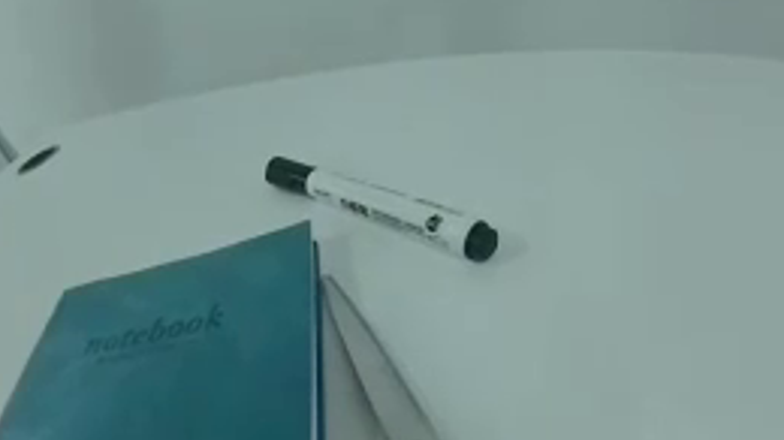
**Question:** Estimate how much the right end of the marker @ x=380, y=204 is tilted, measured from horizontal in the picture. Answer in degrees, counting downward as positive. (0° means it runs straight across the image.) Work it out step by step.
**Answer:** Ends: right x=496, y=246; left x=266, y=167
Result: 19

